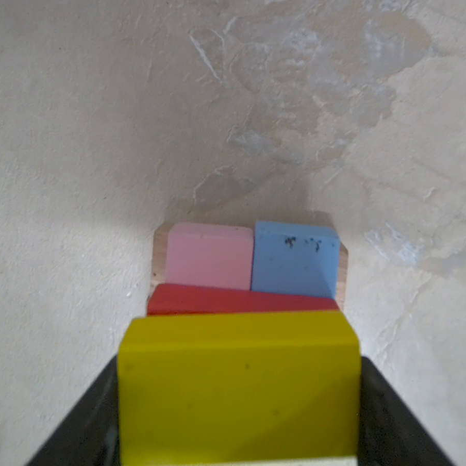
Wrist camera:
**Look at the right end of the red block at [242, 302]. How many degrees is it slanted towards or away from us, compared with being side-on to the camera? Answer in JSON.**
{"direction": "away", "degrees": 7}

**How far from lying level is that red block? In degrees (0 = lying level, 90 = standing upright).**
6 degrees

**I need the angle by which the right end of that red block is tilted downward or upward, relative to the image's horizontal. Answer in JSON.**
{"direction": "down", "degrees": 2}

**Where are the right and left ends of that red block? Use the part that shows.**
[337, 305] and [148, 298]

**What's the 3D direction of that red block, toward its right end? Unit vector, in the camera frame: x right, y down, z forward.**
x=0.99, y=0.06, z=0.09

